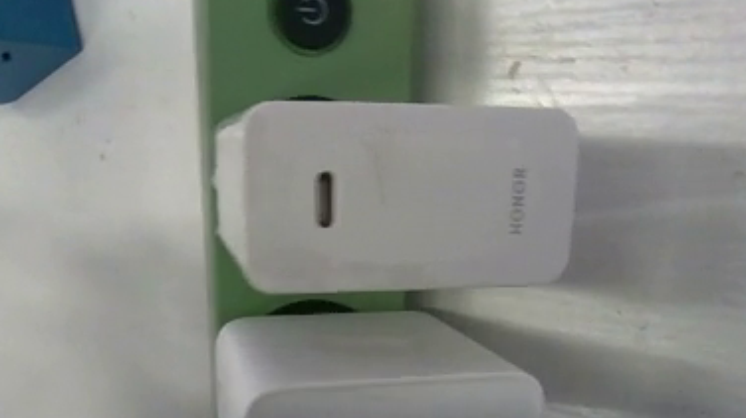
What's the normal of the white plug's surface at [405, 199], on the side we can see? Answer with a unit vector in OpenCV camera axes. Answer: (0.22, 0.08, -0.97)
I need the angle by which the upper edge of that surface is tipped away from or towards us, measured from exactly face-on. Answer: 4° towards us
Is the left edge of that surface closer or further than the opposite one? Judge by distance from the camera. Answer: closer
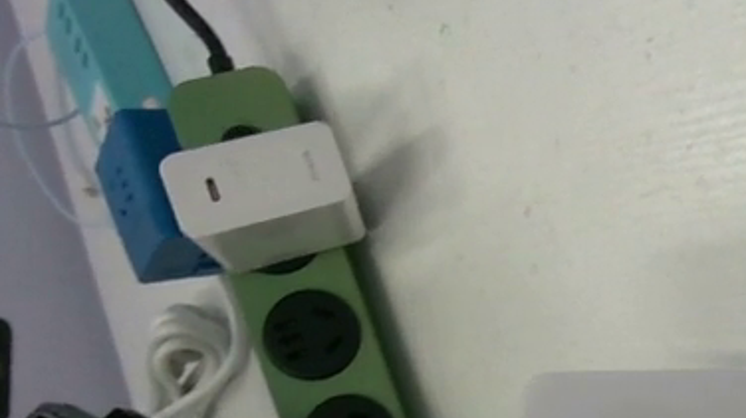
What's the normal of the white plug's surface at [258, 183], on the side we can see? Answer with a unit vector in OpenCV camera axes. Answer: (-0.07, -0.19, -0.98)
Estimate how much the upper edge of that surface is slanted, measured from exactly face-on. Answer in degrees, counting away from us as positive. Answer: 12
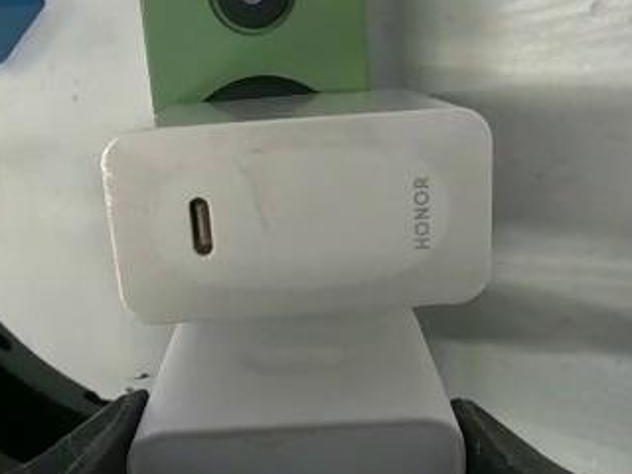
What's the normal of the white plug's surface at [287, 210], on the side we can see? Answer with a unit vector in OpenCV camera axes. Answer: (0.02, 0.17, -0.98)
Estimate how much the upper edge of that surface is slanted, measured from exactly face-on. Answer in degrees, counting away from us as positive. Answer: -8
